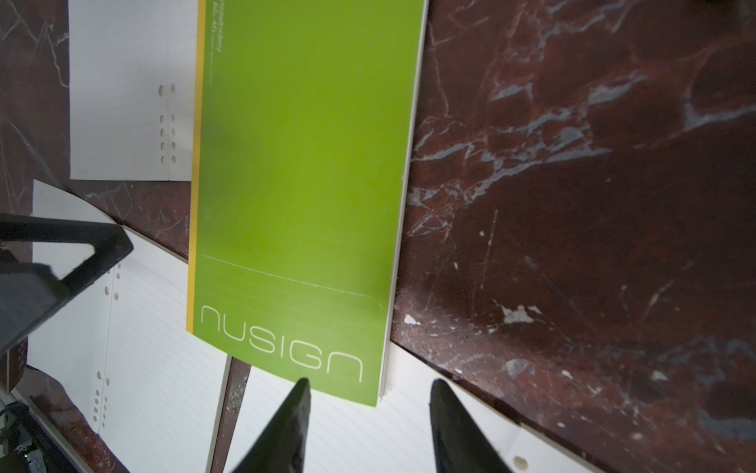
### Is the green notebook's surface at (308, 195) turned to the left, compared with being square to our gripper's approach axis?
Yes

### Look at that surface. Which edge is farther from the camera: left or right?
The left edge

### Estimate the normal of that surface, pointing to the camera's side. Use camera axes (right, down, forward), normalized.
[-0.29, 0.05, -0.96]

